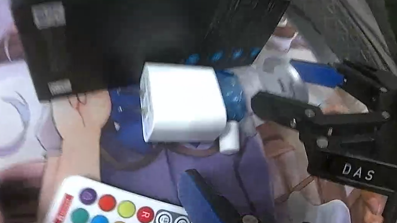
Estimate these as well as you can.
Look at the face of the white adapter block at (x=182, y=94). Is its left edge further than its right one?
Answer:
No
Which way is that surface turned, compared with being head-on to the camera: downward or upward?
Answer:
Upward
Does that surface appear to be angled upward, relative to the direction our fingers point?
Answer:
Yes
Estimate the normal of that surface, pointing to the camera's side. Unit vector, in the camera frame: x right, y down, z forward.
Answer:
[0.38, -0.46, -0.80]
